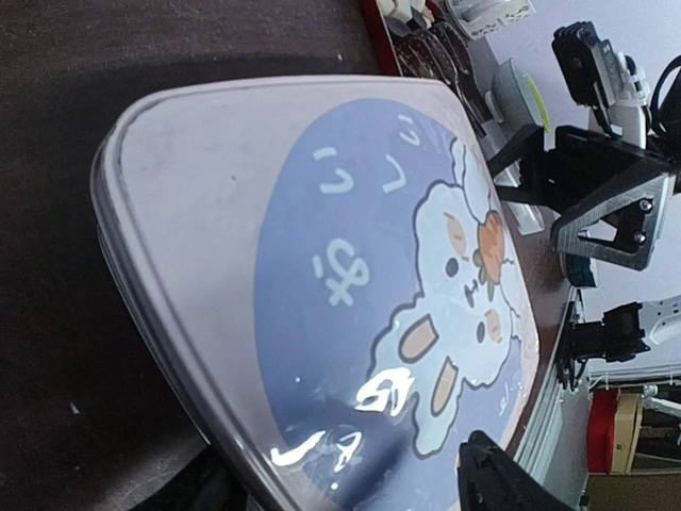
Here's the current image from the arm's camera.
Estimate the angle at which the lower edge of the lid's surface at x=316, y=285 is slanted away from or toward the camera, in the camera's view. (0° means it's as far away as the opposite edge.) 10° toward the camera
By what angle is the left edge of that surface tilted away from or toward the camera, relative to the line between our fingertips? 42° toward the camera
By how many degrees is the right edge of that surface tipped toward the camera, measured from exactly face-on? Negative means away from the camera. -37
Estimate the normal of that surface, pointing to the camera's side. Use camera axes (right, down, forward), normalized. [0.65, -0.20, -0.74]
